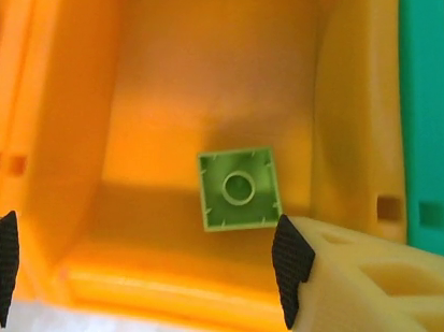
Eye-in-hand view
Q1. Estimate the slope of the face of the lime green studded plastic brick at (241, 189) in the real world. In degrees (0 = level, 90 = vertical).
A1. 3 degrees.

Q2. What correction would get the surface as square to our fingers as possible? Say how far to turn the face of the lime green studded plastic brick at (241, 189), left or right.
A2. Turn it right by 11 degrees.

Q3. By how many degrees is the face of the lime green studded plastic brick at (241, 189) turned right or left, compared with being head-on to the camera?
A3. Right by 4 degrees.

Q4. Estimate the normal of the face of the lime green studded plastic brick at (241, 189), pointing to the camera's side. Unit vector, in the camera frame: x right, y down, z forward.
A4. x=0.03, y=-0.01, z=-1.00

